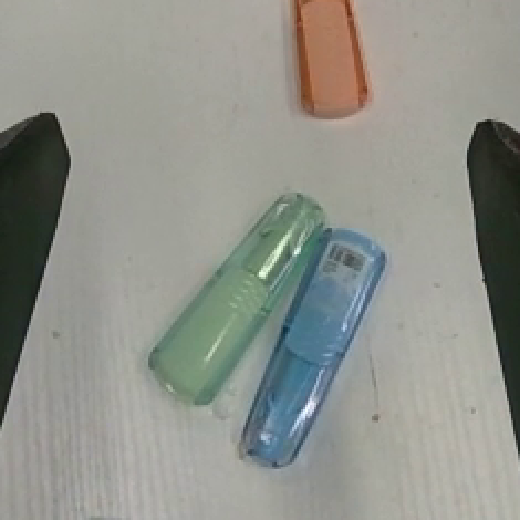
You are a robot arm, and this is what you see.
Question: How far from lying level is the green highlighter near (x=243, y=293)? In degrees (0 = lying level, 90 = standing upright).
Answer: 4 degrees

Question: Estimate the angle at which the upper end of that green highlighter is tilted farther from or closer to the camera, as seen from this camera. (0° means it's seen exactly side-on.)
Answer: 10 degrees farther

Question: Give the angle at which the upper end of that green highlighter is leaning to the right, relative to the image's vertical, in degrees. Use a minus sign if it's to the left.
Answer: 35

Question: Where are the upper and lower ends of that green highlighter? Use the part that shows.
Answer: (x=310, y=199) and (x=172, y=393)

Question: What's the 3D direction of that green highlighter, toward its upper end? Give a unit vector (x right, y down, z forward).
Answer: x=0.58, y=-0.79, z=0.20

